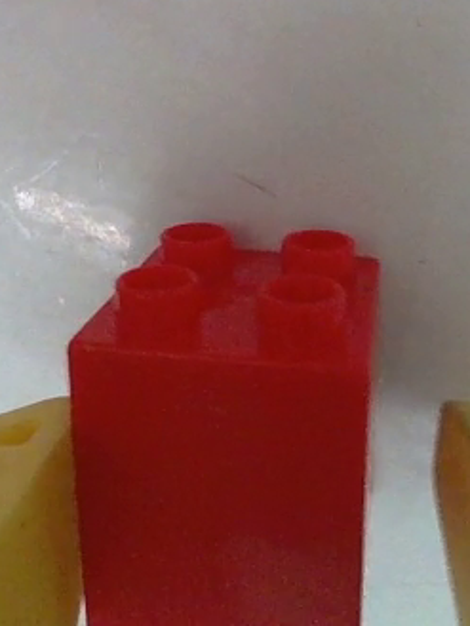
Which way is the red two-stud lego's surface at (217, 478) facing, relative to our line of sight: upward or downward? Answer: Downward.
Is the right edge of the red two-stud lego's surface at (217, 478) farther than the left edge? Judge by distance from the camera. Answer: No.
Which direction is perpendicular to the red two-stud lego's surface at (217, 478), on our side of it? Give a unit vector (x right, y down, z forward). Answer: x=-0.18, y=0.43, z=-0.89
